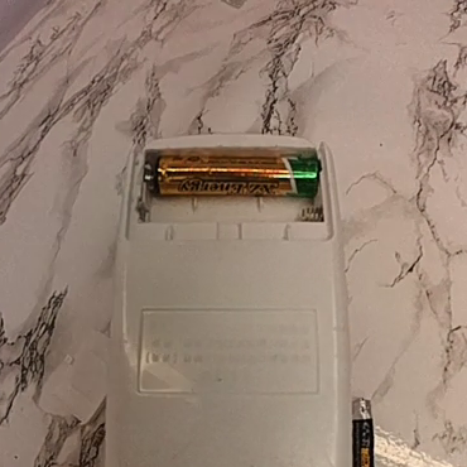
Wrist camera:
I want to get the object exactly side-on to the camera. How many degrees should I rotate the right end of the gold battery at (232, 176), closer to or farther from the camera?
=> 0°.
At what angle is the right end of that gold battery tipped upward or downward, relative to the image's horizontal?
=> 0°.
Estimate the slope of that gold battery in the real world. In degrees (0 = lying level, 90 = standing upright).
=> 14°.
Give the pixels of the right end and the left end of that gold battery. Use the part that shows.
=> (319, 178) and (144, 177)
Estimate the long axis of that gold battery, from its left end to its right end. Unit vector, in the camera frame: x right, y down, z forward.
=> x=1.00, y=0.01, z=0.00
